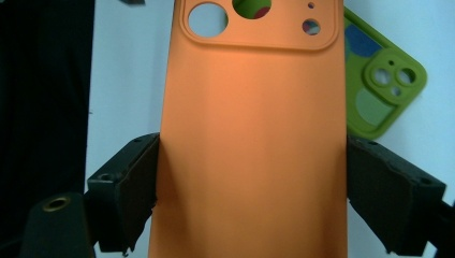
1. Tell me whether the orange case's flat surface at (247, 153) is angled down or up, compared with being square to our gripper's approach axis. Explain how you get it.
Normal (right, down, forward): [0.00, -0.15, -0.99]
Fingers: [0.00, -0.31, 0.95]
Result: Up
